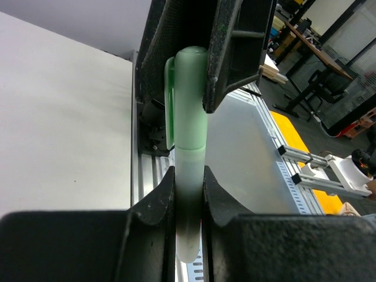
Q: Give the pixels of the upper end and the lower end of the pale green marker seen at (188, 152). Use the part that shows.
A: (185, 46) and (191, 262)
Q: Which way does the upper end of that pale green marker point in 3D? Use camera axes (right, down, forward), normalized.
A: x=-0.02, y=-0.91, z=-0.41
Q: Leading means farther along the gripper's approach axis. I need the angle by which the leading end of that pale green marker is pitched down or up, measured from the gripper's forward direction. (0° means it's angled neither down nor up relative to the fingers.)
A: up by 64°
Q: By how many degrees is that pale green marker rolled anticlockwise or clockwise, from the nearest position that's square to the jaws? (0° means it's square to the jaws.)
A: anticlockwise by 1°
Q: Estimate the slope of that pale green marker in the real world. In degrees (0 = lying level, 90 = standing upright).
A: 53°
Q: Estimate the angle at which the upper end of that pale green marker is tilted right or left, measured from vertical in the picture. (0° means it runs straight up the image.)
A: left by 2°
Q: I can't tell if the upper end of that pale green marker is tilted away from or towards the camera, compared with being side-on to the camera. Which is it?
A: towards
